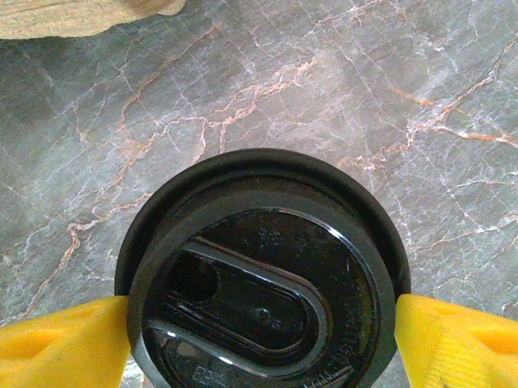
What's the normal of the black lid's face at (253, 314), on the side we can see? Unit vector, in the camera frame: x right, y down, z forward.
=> (0.02, 0.15, -0.99)
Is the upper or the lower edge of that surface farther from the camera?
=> lower
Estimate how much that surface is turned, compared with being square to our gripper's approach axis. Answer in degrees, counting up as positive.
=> 18
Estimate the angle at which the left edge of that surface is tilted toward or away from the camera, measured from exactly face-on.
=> 1° toward
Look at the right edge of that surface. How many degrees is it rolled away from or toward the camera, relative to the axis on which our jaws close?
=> 2° away
